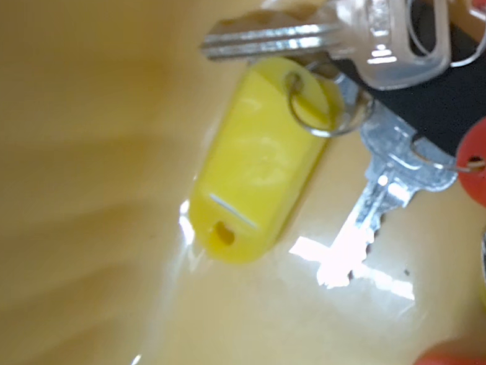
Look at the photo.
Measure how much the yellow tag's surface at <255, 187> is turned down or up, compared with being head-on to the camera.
22° down
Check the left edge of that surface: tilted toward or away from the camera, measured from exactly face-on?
away
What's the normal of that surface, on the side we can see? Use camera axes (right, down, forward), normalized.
(-0.47, 0.32, -0.82)
